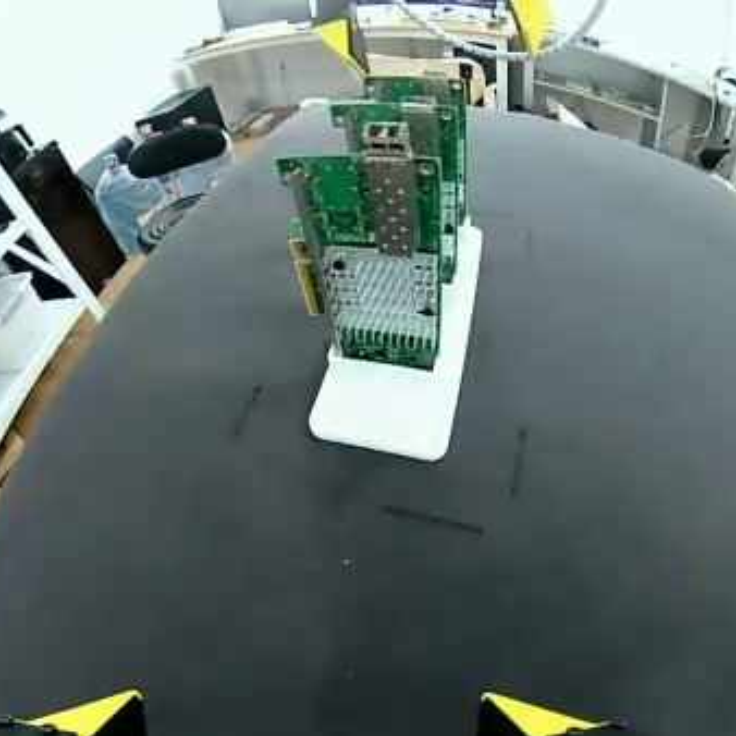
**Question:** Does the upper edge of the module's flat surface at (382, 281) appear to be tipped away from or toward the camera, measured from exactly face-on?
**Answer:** toward

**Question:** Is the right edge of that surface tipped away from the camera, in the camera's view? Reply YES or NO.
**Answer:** NO

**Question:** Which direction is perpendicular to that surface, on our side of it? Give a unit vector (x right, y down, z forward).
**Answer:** (-0.17, 0.74, -0.65)

